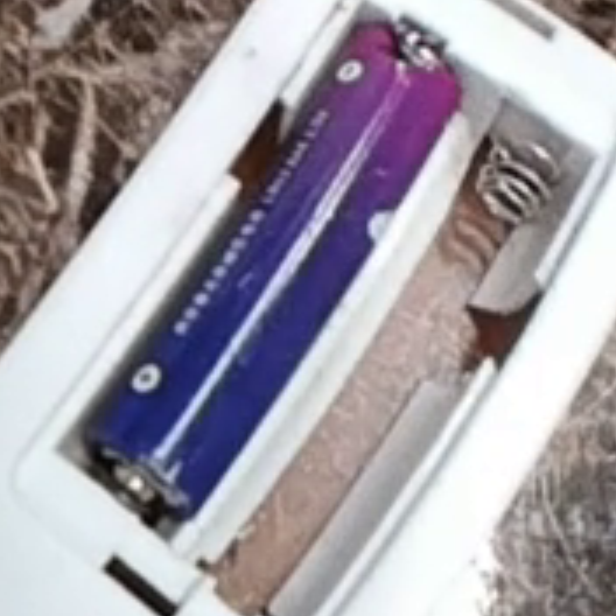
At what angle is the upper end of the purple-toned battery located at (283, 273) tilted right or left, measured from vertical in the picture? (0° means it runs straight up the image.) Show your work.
Ends: upper (421, 33); lower (131, 503)
Result: 32° right
